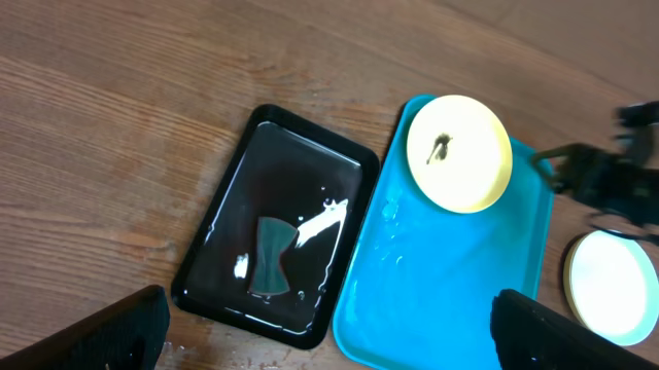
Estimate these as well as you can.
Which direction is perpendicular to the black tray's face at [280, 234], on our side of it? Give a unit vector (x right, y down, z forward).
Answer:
(0.27, -0.20, -0.94)
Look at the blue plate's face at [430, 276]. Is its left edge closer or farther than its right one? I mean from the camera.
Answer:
closer
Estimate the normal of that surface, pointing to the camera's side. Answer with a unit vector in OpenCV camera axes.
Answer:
(0.27, -0.20, -0.94)
